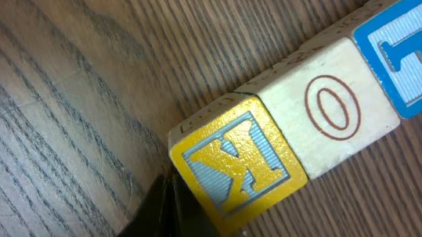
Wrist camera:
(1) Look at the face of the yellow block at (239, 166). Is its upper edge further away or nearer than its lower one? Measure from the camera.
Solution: nearer
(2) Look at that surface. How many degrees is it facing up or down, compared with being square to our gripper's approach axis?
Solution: 23° up
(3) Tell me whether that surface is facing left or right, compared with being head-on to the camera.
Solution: right
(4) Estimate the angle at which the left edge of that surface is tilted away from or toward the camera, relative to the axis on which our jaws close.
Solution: 2° away
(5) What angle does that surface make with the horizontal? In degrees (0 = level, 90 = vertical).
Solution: 2°
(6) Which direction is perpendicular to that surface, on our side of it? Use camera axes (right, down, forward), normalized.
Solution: (0.13, 0.12, -0.99)
